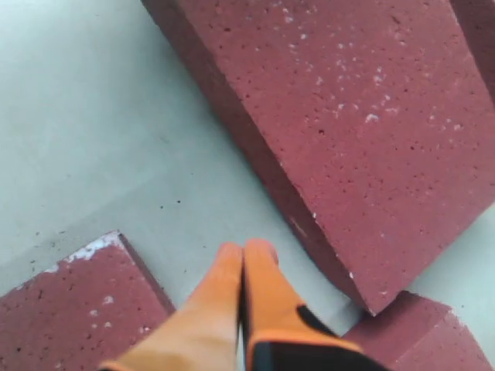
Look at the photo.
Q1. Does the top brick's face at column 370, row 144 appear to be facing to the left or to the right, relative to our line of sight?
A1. right

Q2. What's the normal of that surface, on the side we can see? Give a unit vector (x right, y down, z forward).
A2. [0.27, 0.00, -0.96]

